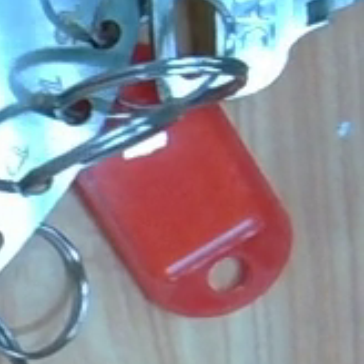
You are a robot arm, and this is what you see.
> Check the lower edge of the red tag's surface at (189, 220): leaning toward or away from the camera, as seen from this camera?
Away from the camera
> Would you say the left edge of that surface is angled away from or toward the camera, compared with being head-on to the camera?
Toward the camera
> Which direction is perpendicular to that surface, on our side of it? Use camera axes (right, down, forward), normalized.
(0.50, 0.17, -0.85)
